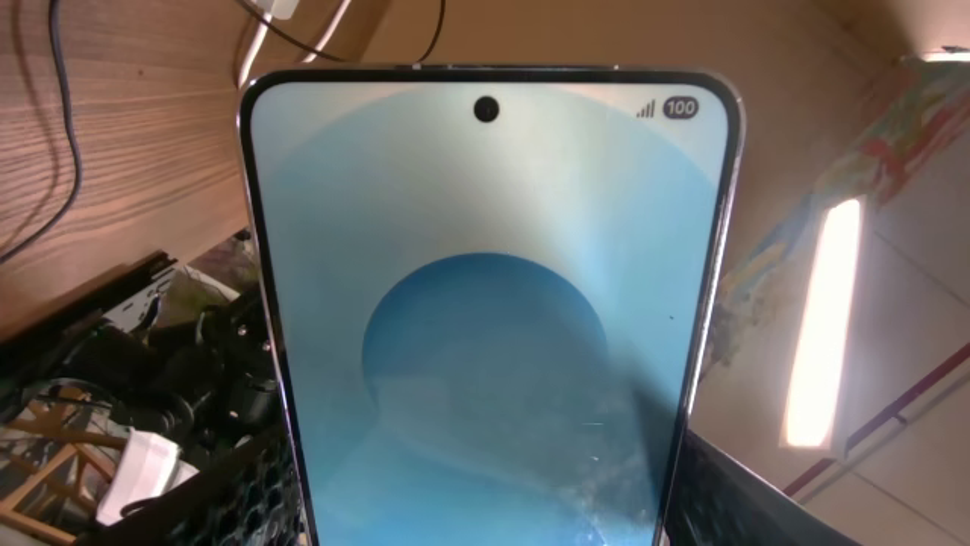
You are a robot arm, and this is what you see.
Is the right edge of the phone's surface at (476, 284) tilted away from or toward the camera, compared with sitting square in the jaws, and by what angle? 0 degrees.
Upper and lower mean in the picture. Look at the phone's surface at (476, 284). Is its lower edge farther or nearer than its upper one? Farther.
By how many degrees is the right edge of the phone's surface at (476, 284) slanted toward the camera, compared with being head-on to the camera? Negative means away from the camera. 1
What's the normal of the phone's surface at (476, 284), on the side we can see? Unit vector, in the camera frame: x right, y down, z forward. x=-0.01, y=0.35, z=-0.94
